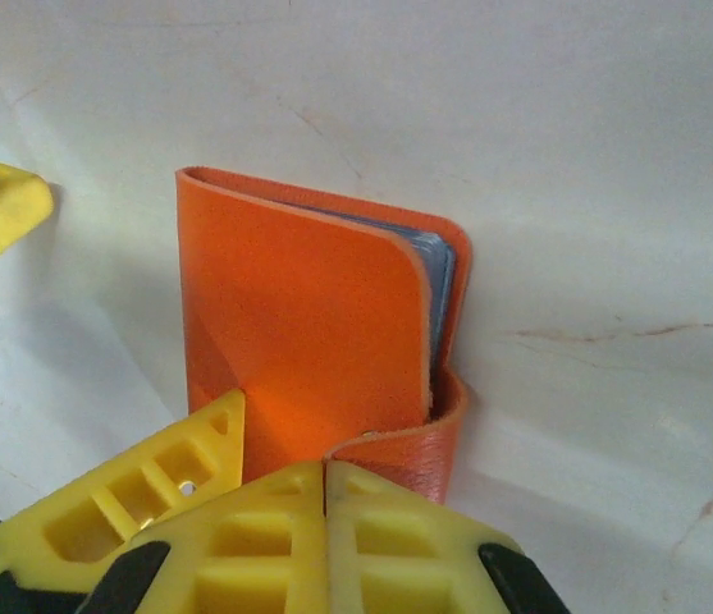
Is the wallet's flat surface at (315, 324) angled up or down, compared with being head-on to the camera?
down
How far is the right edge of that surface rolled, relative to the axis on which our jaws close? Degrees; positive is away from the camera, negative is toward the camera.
-34
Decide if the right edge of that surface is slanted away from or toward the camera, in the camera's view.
toward
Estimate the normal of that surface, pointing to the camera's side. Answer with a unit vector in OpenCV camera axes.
x=-0.51, y=0.29, z=-0.81
